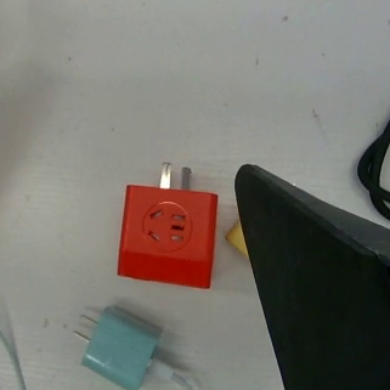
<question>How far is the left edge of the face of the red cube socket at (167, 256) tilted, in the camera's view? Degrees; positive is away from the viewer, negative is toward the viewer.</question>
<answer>7</answer>
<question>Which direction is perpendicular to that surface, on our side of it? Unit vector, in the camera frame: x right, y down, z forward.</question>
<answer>(-0.06, -0.10, -0.99)</answer>
